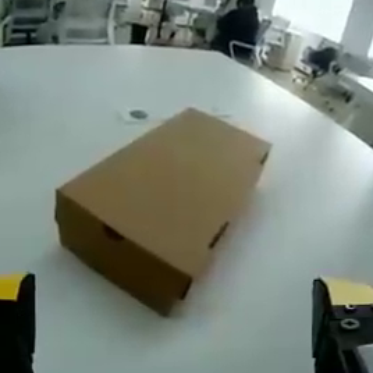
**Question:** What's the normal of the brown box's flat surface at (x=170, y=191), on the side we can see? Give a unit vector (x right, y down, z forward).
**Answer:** (0.23, -0.75, -0.62)

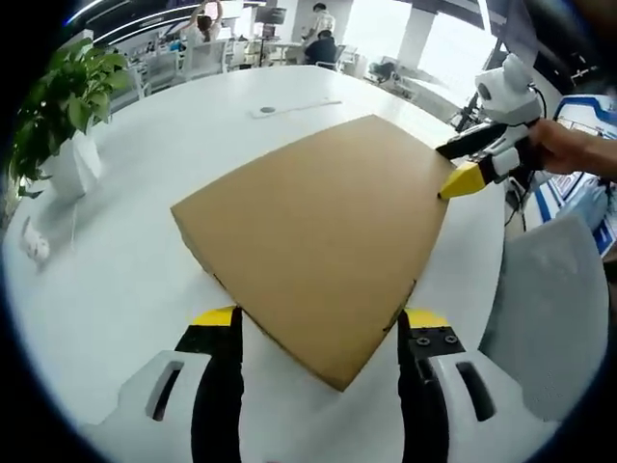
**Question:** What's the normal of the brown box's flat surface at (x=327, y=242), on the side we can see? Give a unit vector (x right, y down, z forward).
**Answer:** (0.15, -0.56, -0.82)

